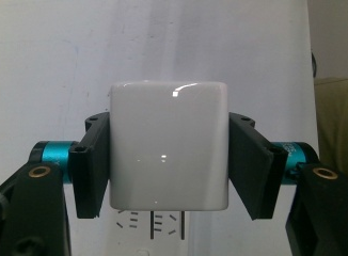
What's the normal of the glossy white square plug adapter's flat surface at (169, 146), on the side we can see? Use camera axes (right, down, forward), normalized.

(0.07, -0.03, -1.00)

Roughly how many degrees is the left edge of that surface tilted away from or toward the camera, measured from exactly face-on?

3 deg toward

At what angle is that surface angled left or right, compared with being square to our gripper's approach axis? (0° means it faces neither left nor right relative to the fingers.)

3 deg left

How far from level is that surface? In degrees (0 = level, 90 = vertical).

15 deg

